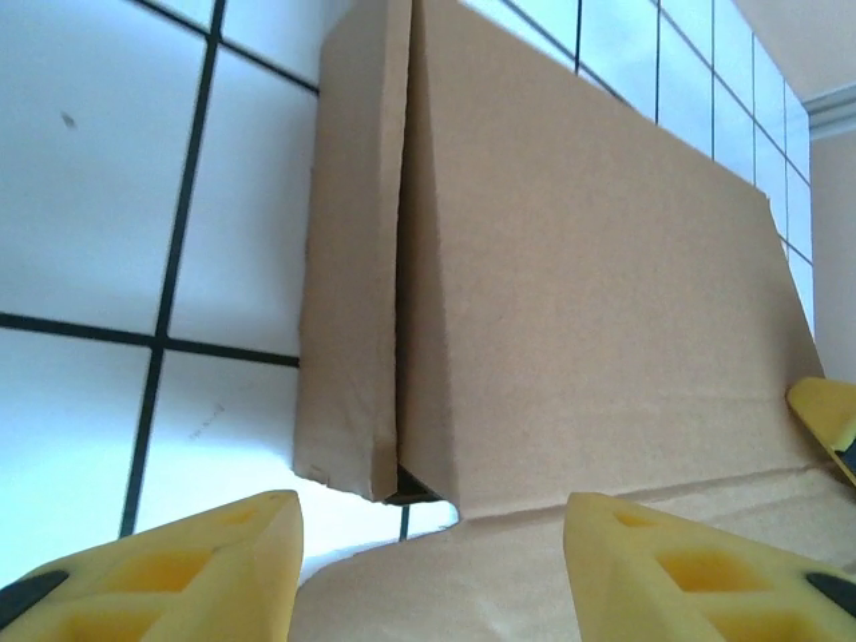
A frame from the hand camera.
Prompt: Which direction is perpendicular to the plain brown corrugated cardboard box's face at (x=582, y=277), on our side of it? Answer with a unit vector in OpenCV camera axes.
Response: (0.60, -0.20, -0.77)

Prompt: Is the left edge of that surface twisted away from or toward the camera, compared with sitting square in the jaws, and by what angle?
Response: 37° toward.

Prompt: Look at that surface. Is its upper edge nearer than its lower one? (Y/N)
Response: N

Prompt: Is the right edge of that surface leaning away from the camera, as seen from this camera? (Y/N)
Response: Y

